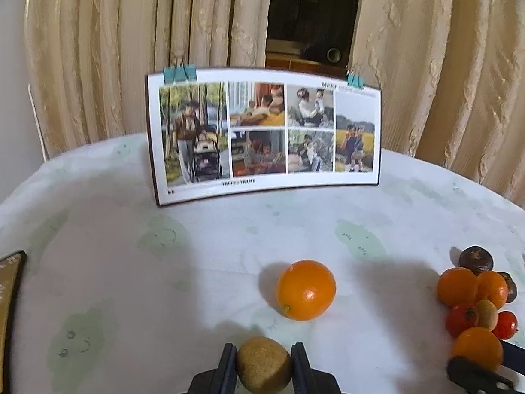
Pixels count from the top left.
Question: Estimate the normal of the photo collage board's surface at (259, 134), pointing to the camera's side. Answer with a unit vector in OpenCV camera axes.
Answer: (0.36, 0.19, -0.91)

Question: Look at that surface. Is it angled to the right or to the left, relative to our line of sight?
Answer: to the right

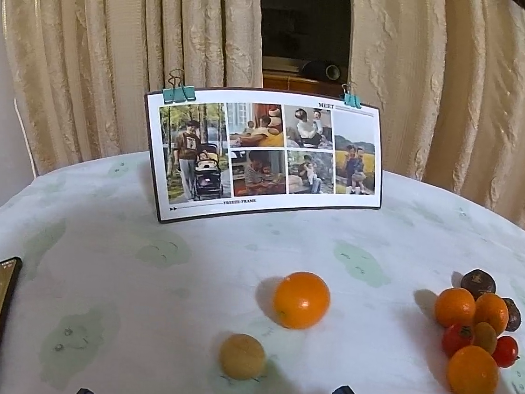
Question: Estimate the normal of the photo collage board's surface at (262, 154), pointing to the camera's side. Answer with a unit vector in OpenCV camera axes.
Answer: (0.35, 0.10, -0.93)

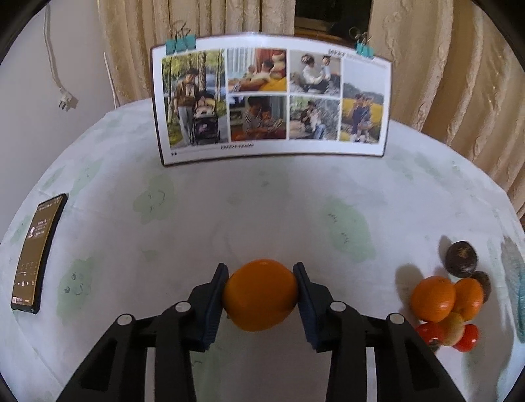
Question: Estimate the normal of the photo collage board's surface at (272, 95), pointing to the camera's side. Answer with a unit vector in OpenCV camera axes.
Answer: (0.15, 0.49, -0.86)

